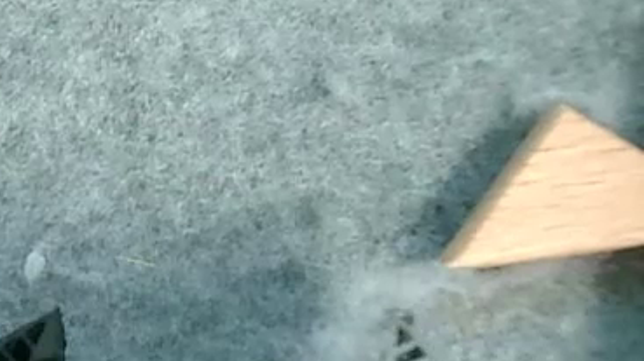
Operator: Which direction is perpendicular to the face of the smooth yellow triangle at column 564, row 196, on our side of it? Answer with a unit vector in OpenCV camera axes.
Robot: x=0.06, y=-0.17, z=-0.98
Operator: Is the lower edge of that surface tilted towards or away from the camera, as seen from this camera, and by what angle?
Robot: 9° towards the camera
